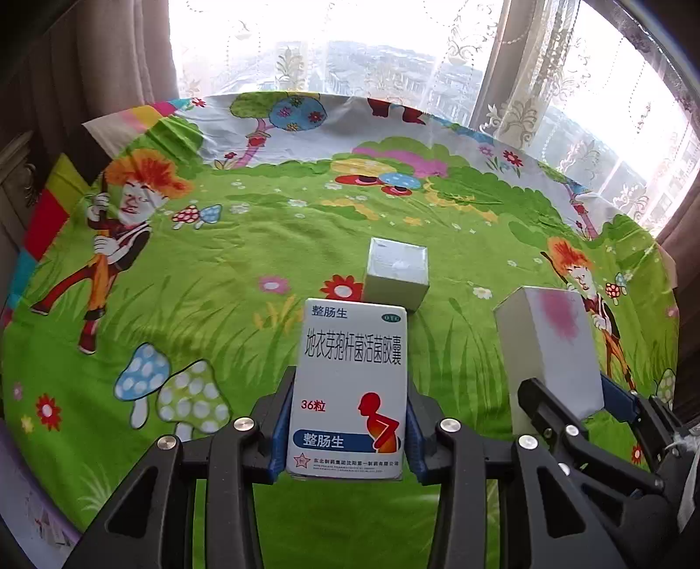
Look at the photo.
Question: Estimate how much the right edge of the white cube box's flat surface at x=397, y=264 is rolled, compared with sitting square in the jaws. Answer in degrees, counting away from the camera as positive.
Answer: 3

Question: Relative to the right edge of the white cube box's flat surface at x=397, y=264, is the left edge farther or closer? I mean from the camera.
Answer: Closer

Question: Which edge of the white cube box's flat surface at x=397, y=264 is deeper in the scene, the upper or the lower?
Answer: Upper

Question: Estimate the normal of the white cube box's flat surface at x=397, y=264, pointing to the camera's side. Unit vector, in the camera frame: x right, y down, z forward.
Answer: (0.08, -0.61, -0.79)

